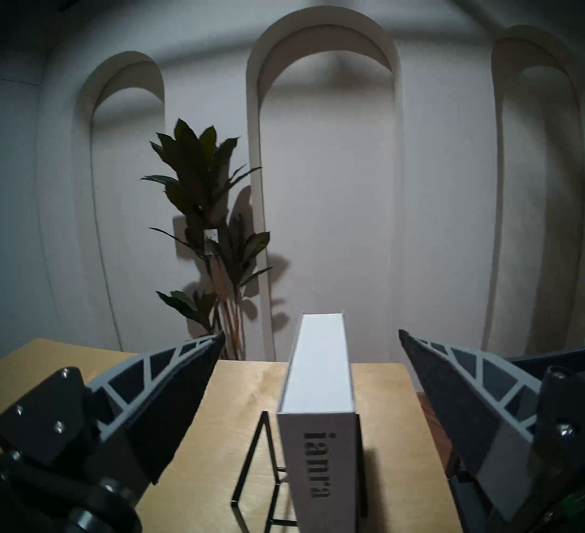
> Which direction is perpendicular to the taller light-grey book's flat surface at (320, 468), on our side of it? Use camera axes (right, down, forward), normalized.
x=-0.14, y=0.23, z=-0.96
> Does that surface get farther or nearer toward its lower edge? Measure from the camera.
farther
